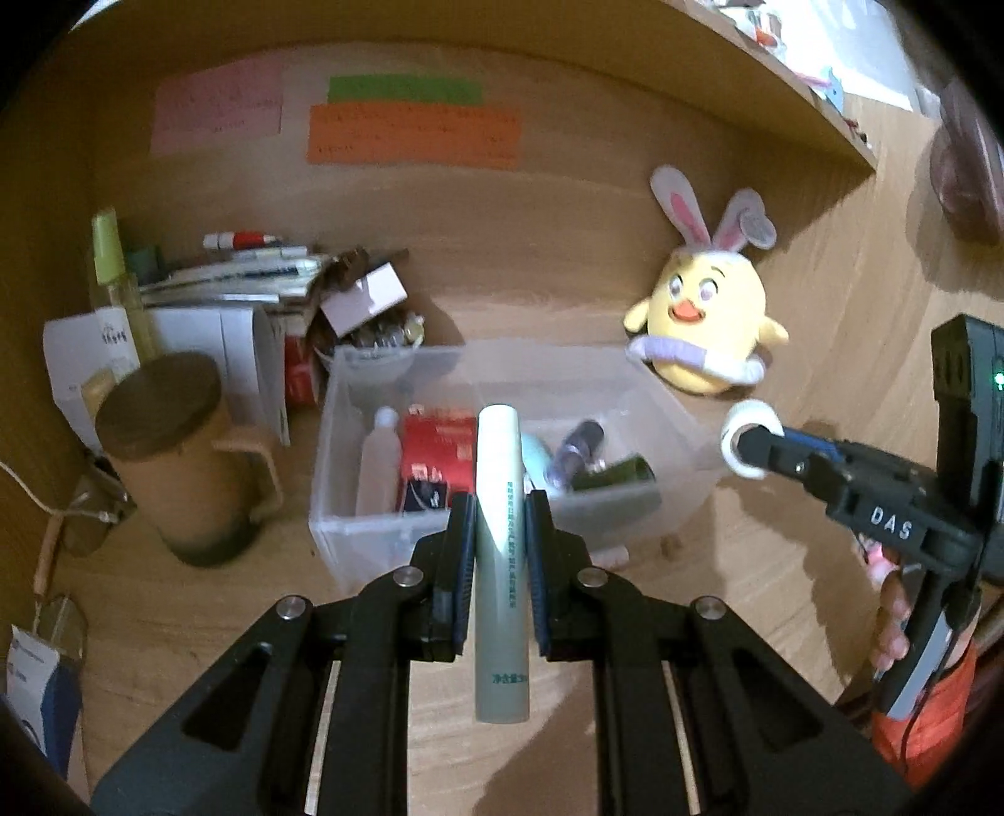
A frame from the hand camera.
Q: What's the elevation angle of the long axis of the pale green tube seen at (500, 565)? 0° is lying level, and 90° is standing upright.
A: 17°
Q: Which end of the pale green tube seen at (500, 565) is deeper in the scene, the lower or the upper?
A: upper
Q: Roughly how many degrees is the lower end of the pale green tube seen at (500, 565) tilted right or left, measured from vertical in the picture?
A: 0°
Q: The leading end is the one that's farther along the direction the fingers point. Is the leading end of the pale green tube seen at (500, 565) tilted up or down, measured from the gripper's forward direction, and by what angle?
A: up by 39°
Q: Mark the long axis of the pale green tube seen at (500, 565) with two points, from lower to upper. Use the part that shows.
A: (500, 723) and (500, 405)
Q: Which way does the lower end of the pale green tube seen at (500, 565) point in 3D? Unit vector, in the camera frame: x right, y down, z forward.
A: x=0.00, y=0.81, z=-0.58
